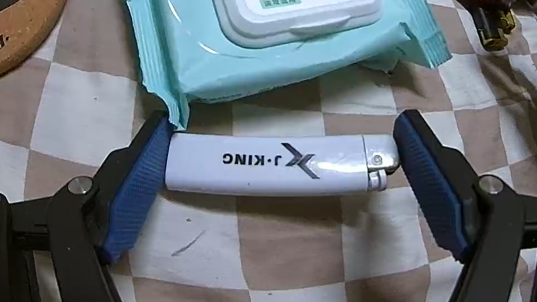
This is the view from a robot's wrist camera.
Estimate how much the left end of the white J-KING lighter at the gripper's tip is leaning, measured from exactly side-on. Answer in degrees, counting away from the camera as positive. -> -3
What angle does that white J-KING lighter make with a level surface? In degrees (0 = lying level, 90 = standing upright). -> 15 degrees
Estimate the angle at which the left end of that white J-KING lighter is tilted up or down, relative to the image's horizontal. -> up by 1 degree
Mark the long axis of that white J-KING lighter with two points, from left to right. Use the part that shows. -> (164, 160) and (398, 163)
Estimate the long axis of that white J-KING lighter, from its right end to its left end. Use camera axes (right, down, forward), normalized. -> [-1.00, -0.02, -0.01]
